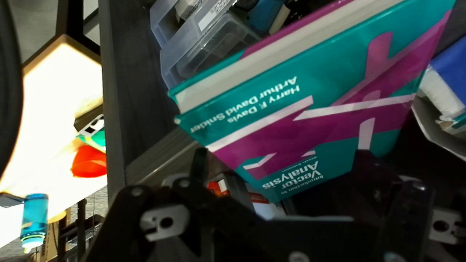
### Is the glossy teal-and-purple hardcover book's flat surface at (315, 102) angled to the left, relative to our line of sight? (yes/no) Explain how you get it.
Normal (right, down, forward): x=0.30, y=0.80, z=-0.52
Result: No

